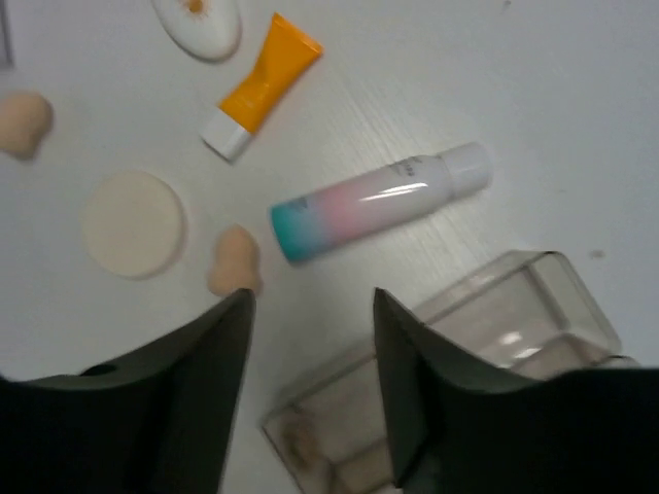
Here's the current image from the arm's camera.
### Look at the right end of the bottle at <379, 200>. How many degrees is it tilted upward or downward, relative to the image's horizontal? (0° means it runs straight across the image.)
20 degrees upward

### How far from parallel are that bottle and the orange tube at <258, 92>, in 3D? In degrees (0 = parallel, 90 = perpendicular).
34 degrees

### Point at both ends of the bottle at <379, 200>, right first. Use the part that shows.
<488, 160> and <277, 237>

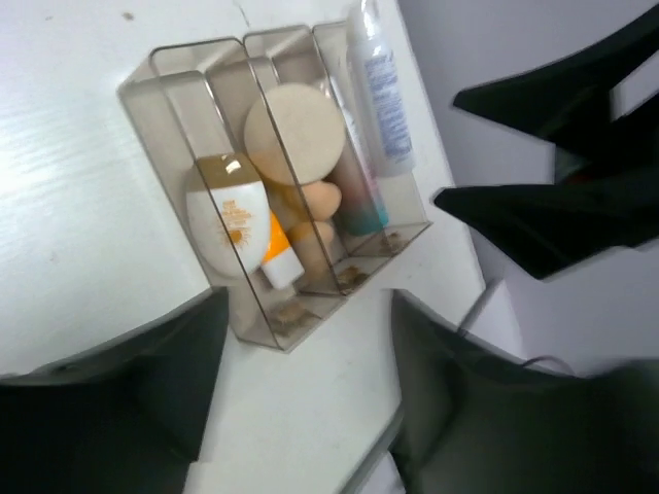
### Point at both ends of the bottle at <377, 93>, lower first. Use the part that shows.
<396, 175> and <354, 2>

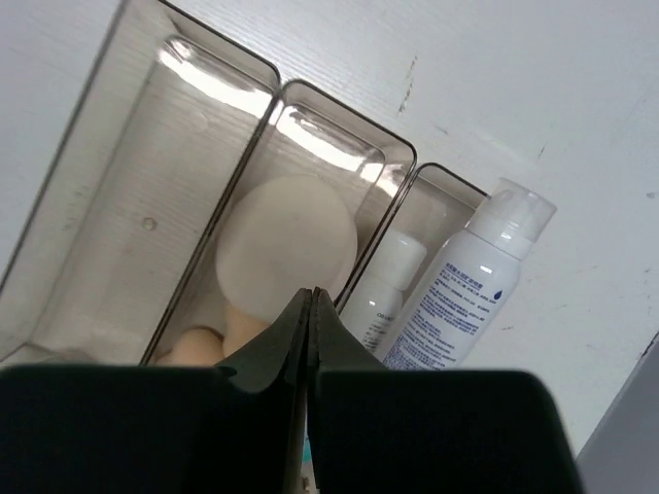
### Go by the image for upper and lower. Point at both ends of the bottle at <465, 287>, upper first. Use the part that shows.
<534, 193> and <400, 377>

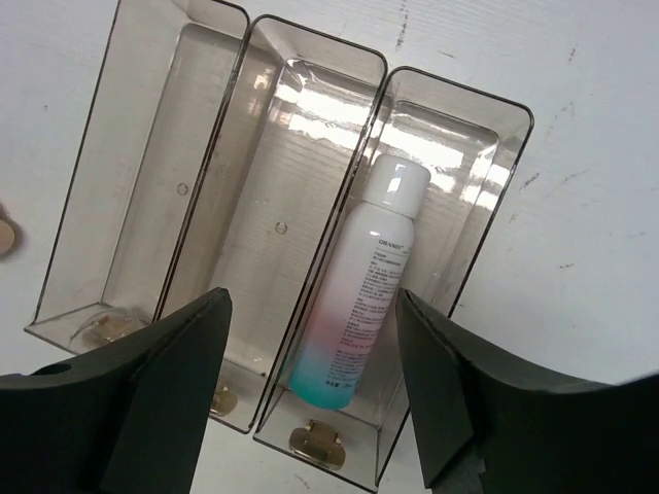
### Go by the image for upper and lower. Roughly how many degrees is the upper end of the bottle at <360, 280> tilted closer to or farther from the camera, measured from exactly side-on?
9 degrees closer to the camera

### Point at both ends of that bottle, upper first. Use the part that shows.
<407, 159> and <312, 404>

